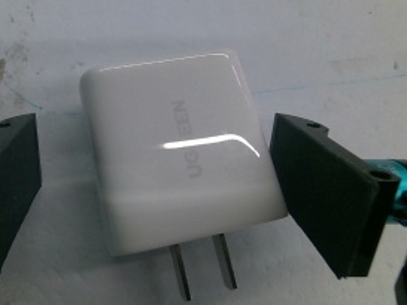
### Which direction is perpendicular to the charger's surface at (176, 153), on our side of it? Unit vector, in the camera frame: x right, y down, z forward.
x=0.28, y=-0.21, z=-0.94

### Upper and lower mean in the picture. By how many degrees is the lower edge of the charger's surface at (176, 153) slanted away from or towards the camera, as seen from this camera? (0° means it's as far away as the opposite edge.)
12° towards

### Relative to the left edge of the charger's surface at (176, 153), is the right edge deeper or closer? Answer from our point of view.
deeper

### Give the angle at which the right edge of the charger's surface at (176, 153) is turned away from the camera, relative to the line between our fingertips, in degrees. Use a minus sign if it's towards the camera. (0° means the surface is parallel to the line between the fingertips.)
3

